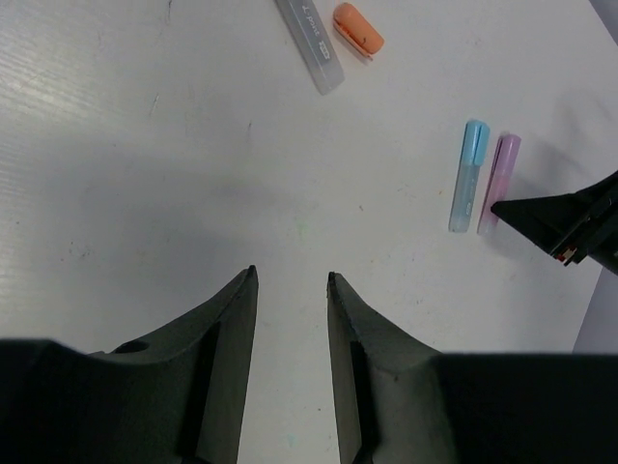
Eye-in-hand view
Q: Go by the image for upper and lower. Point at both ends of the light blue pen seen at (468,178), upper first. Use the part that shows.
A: (480,120) and (456,232)
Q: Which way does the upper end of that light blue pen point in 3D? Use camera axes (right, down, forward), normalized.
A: [0.13, -0.97, -0.22]
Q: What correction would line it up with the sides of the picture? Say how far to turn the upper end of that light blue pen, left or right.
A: turn it 12 deg left
